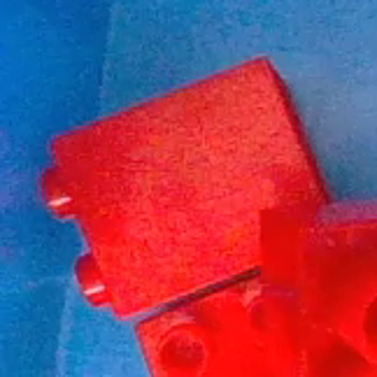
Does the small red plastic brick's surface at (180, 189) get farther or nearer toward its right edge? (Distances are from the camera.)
Nearer.
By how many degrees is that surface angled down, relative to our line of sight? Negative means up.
-2
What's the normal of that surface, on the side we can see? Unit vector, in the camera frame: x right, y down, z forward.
x=-0.16, y=-0.04, z=-0.99
